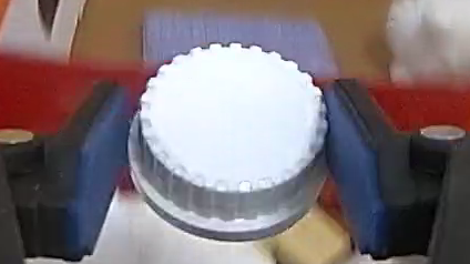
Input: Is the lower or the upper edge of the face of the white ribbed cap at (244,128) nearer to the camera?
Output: Lower.
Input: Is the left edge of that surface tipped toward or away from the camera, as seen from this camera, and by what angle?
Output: 0°.
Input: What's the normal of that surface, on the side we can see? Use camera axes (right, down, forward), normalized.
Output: x=0.00, y=-0.60, z=-0.80
